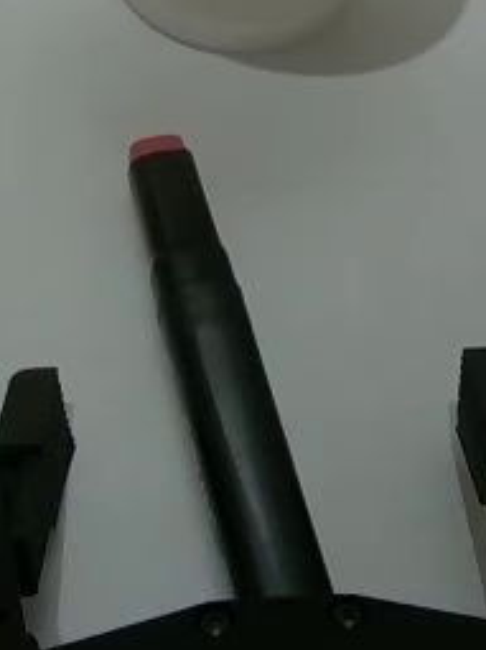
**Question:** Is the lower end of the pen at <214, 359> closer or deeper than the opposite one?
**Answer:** closer

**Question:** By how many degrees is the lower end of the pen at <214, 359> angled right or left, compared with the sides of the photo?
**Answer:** 15 degrees right

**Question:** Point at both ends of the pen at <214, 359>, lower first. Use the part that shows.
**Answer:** <283, 607> and <153, 136>

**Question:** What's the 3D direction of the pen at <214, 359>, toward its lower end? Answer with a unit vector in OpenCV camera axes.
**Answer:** [0.27, 0.86, -0.43]

